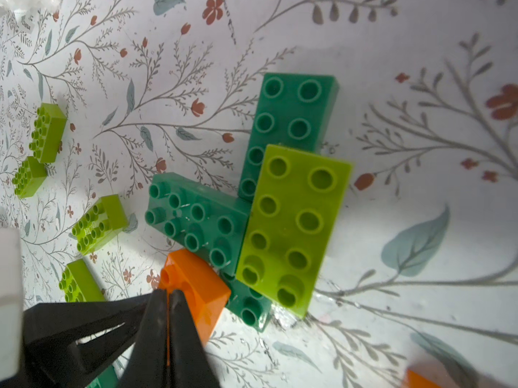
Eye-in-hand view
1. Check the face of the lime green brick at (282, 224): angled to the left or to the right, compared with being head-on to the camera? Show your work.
Normal (right, down, forward): x=-0.28, y=0.11, z=-0.95
Result: left
